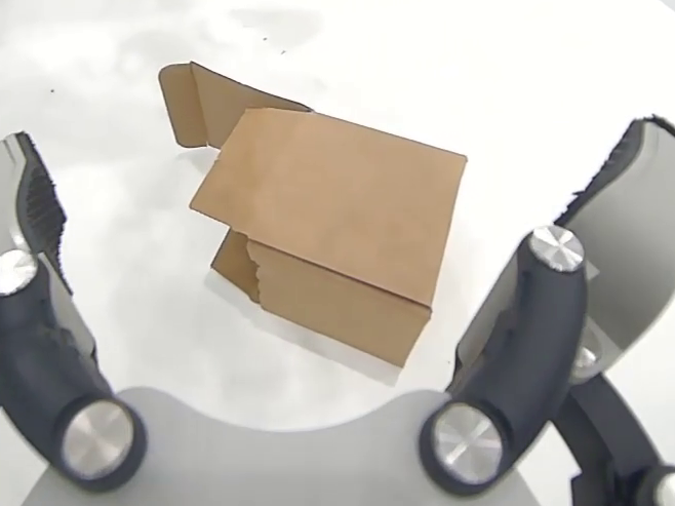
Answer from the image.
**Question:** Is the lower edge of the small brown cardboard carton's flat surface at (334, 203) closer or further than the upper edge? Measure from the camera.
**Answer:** Closer.

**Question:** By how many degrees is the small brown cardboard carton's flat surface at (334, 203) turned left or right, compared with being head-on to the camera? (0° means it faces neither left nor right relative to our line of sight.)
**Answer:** 0 degrees.

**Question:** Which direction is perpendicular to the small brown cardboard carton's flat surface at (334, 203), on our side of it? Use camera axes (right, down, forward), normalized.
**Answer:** x=0.00, y=-0.39, z=-0.92

